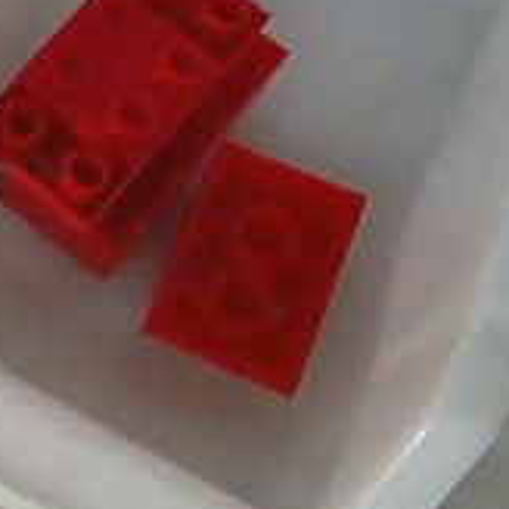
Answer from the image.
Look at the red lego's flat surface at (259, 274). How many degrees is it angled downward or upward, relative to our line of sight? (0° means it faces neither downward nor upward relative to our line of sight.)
16 degrees up
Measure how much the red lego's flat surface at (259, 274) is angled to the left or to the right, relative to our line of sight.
10 degrees right
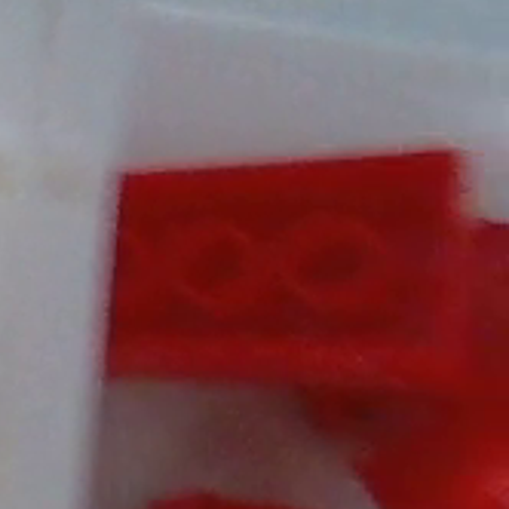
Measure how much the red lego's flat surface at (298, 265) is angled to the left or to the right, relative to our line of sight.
12 degrees left
